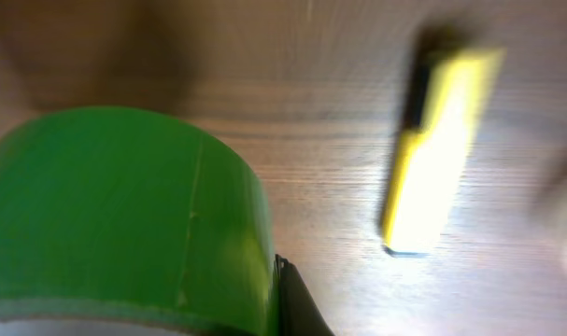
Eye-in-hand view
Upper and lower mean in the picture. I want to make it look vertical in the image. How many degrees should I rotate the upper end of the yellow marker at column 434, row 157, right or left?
Turn it 18° left
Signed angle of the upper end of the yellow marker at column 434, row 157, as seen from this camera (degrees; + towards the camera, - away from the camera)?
32
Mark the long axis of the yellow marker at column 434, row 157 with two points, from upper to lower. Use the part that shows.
column 469, row 47 and column 402, row 256
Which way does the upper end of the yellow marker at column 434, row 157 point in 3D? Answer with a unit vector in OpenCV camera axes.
x=-0.01, y=-0.82, z=-0.57
